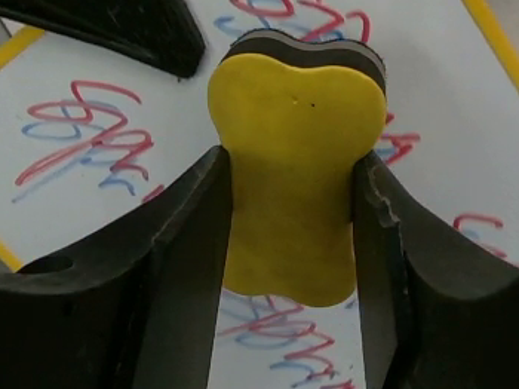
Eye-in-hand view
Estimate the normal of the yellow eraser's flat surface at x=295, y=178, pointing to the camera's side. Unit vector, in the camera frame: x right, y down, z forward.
(-0.18, 0.57, -0.80)
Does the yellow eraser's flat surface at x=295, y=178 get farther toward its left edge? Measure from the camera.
yes
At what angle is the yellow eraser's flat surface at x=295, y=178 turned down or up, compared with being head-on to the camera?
down by 34 deg
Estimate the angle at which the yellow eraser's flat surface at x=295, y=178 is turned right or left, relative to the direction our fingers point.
left by 6 deg
